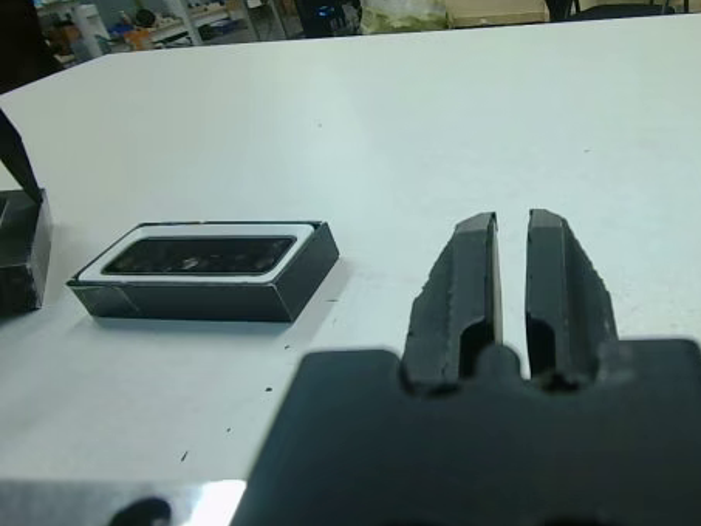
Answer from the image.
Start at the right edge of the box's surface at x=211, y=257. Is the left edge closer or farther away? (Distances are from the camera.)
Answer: Farther away
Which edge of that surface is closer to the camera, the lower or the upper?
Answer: Lower
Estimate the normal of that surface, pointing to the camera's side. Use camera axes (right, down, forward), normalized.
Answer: [-0.30, -0.74, -0.60]
